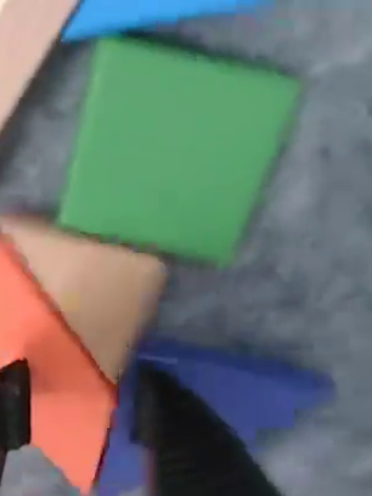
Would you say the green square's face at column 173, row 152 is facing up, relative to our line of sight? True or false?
false

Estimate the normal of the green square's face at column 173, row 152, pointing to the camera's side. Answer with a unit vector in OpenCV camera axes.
[0.12, 0.43, -0.89]

